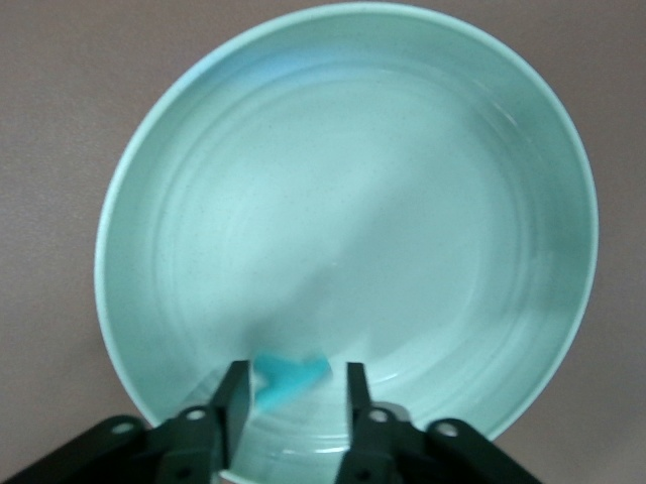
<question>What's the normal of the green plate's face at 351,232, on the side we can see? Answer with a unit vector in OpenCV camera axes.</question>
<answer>[0.17, 0.26, -0.95]</answer>
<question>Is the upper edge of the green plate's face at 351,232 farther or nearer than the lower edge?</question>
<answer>nearer</answer>
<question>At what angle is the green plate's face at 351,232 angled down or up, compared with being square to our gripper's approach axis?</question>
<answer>9 degrees down</answer>
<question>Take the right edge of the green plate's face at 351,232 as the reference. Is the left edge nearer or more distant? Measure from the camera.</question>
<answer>nearer</answer>
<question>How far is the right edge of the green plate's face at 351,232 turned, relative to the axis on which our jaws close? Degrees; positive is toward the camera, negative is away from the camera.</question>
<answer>-9</answer>
